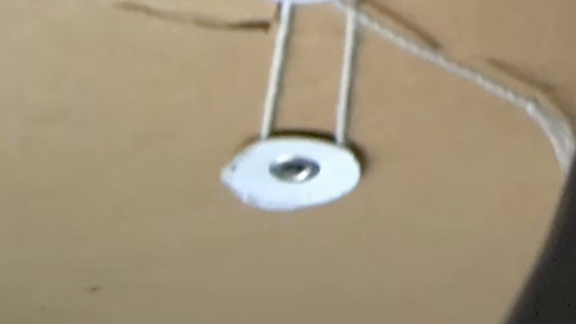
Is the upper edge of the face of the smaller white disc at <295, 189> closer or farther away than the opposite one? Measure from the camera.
closer

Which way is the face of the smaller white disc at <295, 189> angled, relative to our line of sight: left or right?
left

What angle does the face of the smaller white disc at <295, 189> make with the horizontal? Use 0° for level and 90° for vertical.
65°

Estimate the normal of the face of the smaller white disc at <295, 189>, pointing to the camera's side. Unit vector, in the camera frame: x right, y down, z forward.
[-0.21, 0.87, -0.44]

